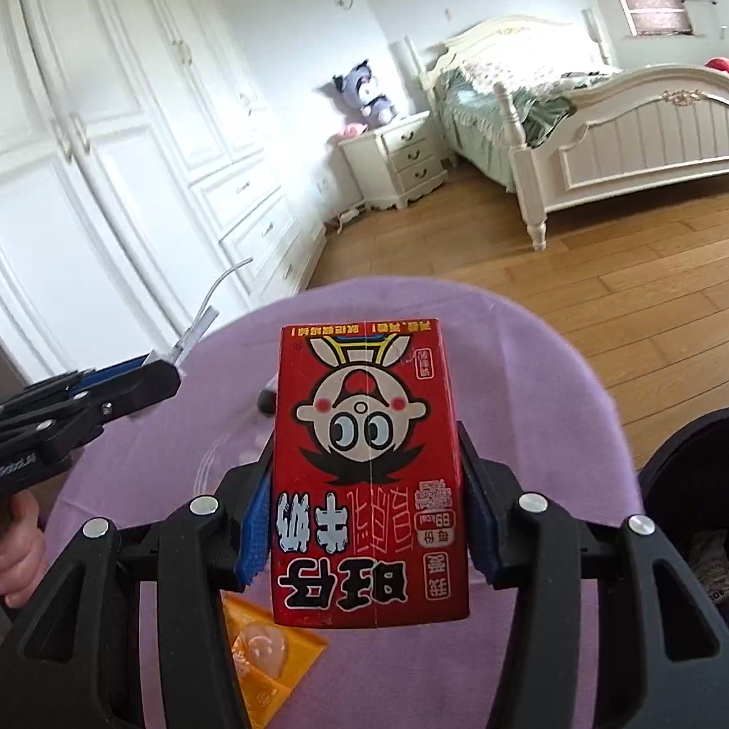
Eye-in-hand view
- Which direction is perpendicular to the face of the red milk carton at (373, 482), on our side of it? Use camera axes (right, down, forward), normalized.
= (-0.04, -0.42, -0.91)
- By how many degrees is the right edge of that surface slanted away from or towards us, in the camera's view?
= 1 degree towards us
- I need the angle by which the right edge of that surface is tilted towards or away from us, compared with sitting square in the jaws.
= 2 degrees towards us
